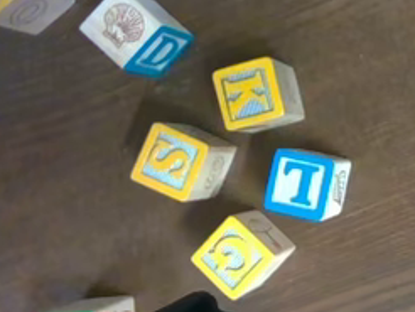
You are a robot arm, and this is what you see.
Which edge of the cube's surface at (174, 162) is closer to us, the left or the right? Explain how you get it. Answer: Normal (right, down, forward): (-0.47, 0.00, -0.88)
Result: right
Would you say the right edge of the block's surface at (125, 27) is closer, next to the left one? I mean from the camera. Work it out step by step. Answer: Normal (right, down, forward): (-0.47, 0.00, -0.88)
Result: yes
